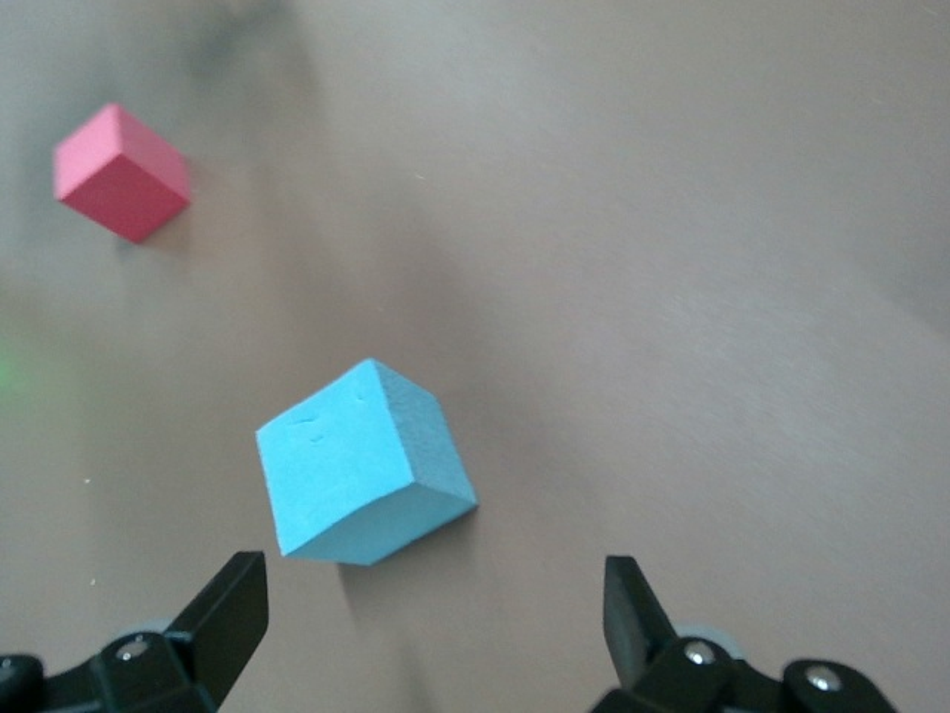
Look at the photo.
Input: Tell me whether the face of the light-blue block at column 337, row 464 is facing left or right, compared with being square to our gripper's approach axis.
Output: Left
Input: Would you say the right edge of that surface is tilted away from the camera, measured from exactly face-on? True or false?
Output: False
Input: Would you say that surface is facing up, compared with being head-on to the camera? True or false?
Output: True
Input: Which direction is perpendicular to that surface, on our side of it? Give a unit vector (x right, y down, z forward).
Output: (-0.38, -0.36, -0.85)
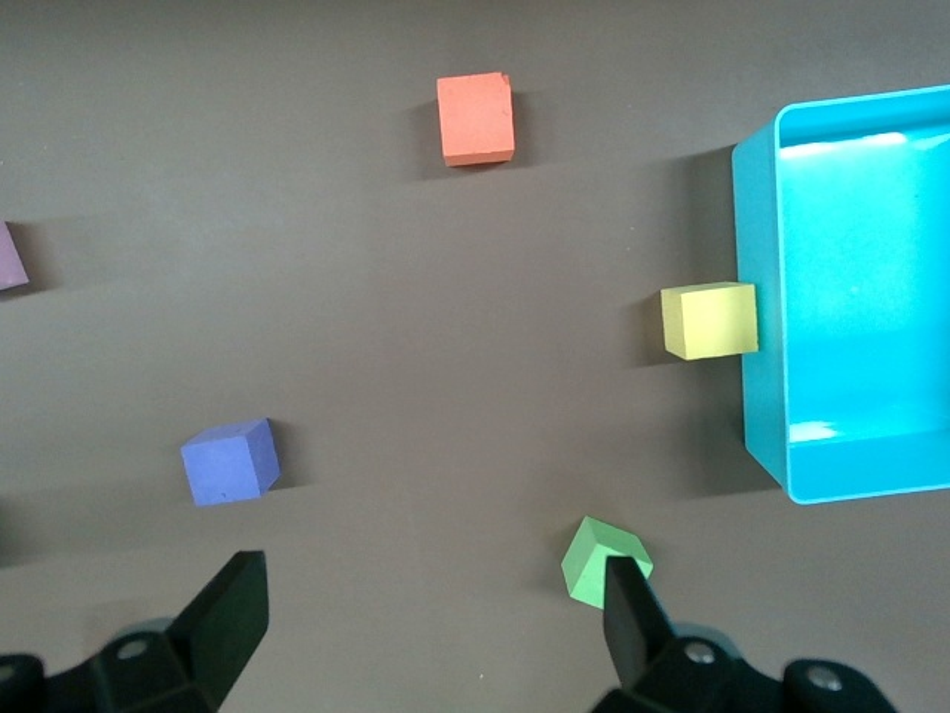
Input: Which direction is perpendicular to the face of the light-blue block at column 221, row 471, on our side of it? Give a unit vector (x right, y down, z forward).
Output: (0.01, 0.16, -0.99)
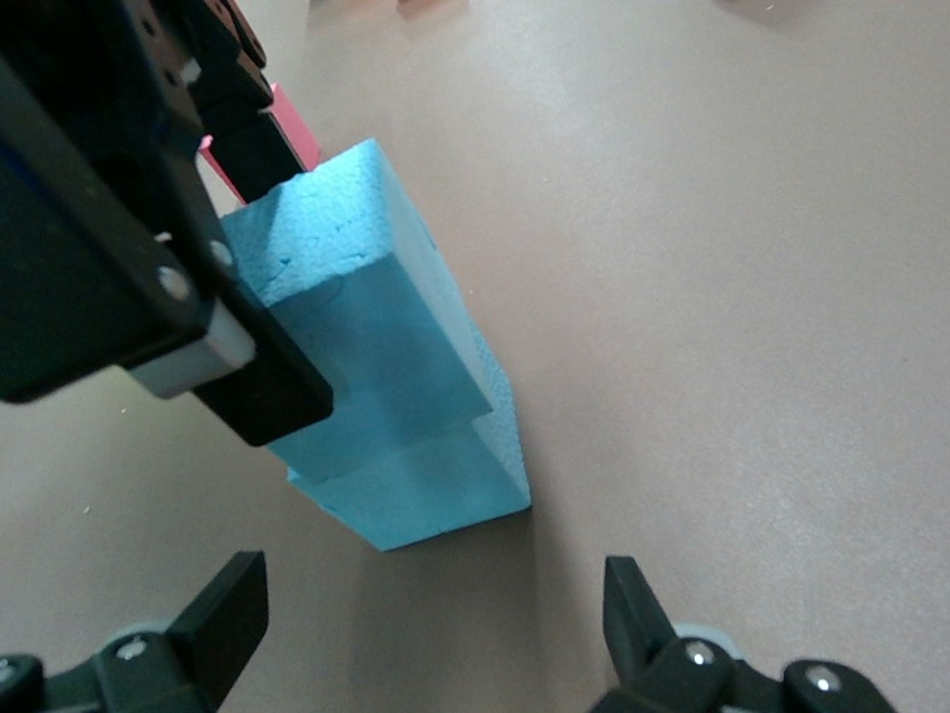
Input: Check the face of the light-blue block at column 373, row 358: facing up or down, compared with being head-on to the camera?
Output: Down
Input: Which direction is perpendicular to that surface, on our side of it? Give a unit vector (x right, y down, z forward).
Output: (0.14, 0.72, -0.67)
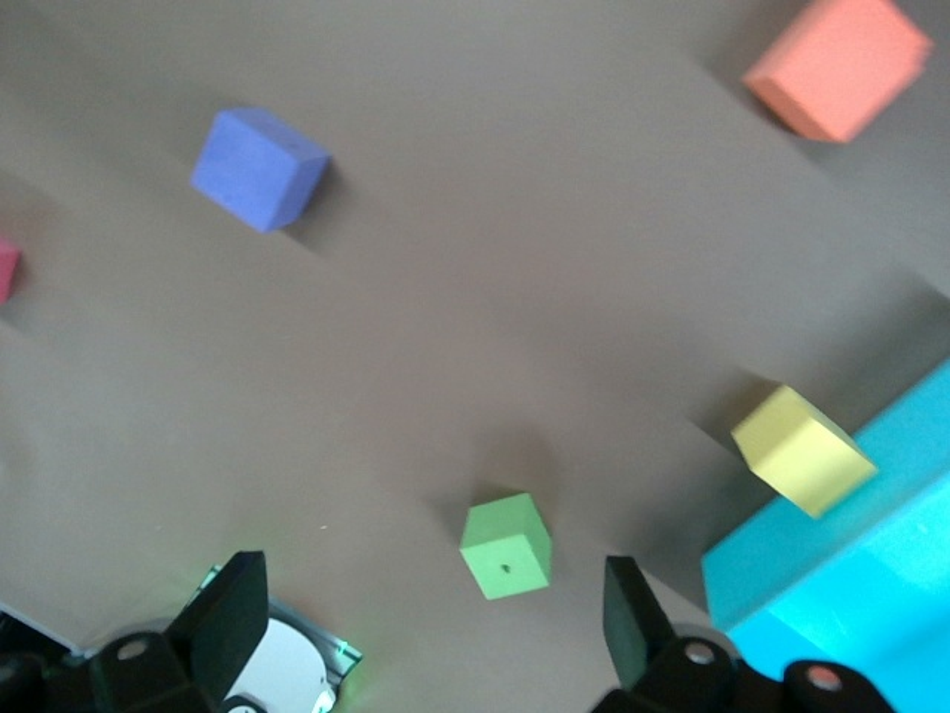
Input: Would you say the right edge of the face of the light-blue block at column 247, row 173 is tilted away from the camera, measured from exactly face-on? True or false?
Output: False
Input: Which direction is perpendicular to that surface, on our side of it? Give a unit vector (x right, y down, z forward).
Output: (-0.12, 0.38, -0.92)
